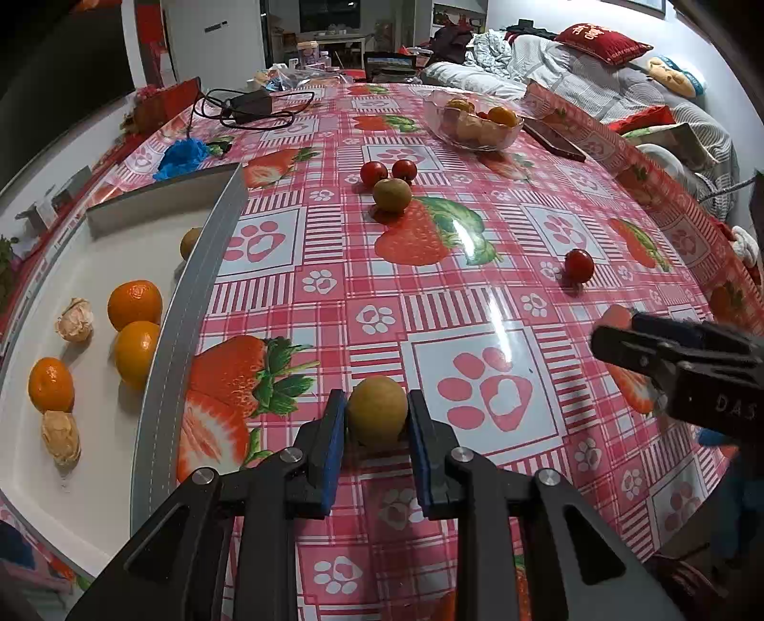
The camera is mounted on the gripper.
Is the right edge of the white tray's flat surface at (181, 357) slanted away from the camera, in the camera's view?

Yes.

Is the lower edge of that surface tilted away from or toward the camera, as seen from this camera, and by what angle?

Away by 2°.

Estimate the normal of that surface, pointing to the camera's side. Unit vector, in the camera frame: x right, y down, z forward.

[0.99, 0.00, 0.16]

